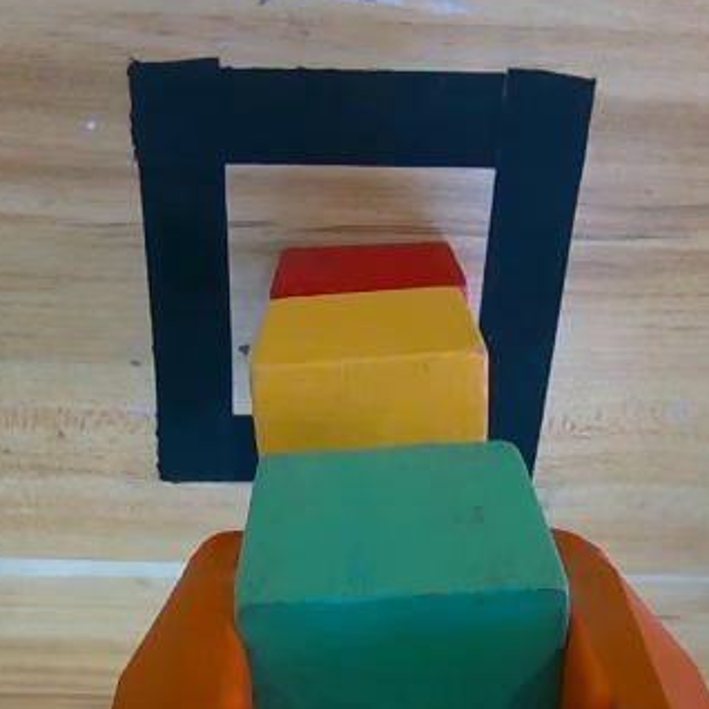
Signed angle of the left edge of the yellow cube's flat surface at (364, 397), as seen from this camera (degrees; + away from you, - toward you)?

-1

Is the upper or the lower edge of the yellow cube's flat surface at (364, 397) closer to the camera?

upper

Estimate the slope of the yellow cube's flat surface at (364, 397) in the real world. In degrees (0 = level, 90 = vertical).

3°

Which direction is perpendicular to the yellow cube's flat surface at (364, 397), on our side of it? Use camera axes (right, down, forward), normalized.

[0.01, 0.28, -0.96]

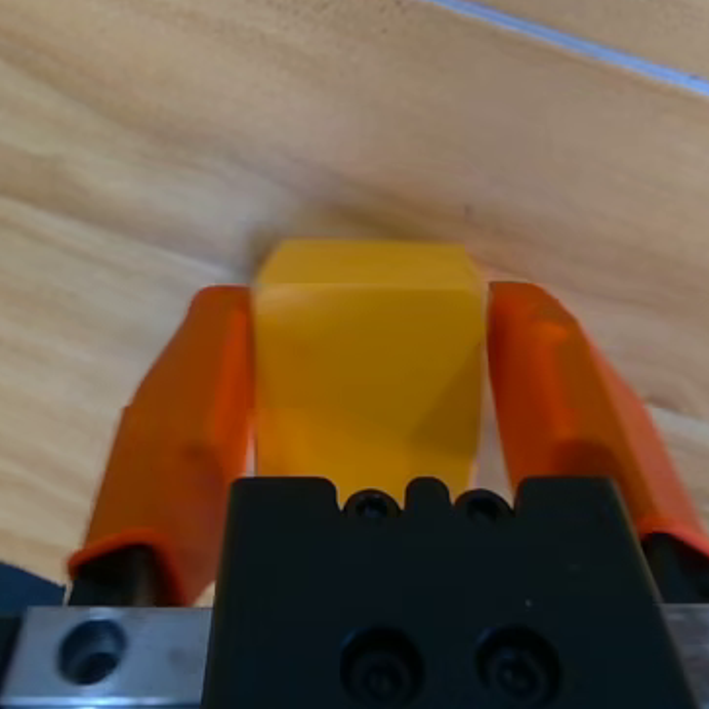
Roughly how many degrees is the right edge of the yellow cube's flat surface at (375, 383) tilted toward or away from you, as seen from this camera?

away by 2°

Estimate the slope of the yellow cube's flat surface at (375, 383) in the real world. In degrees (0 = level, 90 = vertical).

5°

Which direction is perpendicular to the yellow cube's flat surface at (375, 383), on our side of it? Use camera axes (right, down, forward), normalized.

[0.00, 0.41, -0.91]

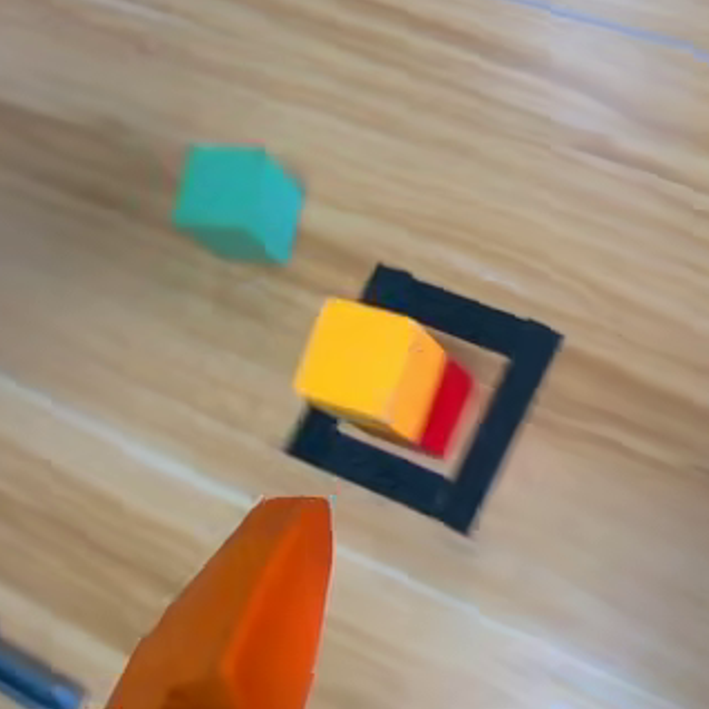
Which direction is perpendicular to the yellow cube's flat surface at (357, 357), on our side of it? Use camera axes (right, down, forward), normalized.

[-0.38, -0.29, -0.88]

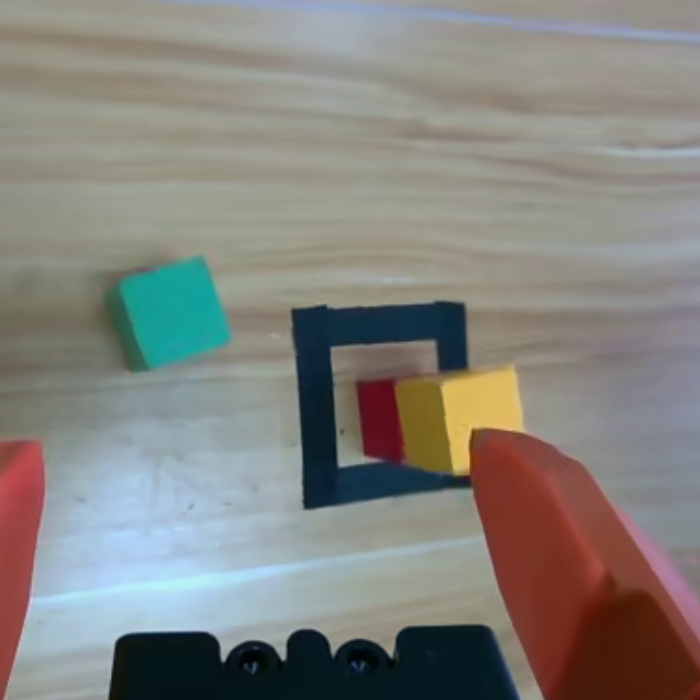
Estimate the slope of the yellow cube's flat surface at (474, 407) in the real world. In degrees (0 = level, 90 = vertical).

1°

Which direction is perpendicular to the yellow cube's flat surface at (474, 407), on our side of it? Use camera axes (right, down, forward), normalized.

[0.44, -0.07, -0.89]

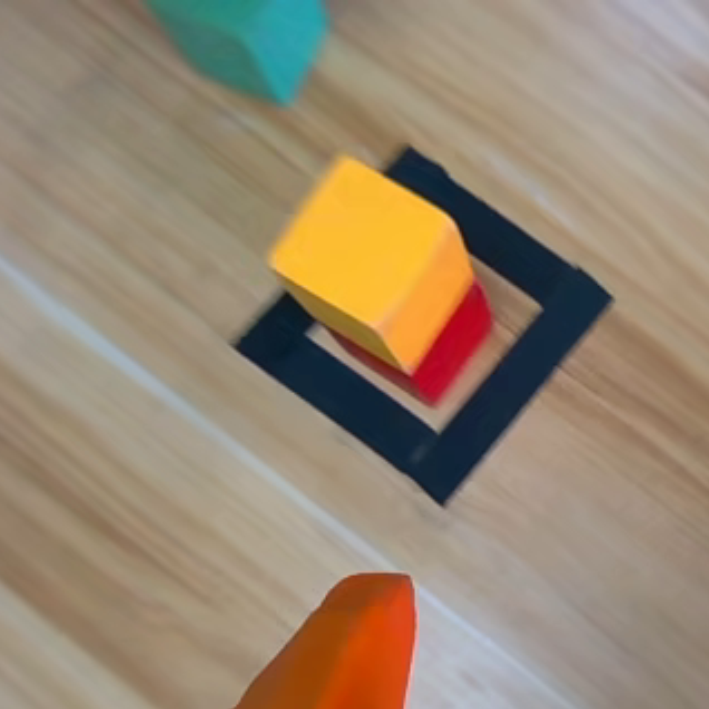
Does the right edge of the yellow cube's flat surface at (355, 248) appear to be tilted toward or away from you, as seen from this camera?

toward

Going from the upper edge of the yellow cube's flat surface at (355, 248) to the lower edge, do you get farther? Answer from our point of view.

no

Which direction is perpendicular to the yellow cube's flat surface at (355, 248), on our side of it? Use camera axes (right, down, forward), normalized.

[-0.27, -0.31, -0.91]

